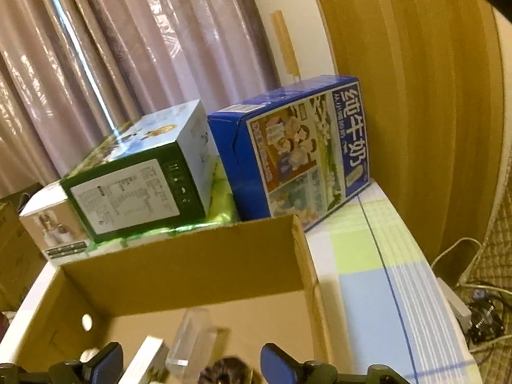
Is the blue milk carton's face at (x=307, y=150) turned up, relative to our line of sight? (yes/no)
No.

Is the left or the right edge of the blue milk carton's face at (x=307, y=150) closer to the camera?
Left.

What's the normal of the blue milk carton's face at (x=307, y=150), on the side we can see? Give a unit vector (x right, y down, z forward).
x=0.61, y=0.24, z=-0.75

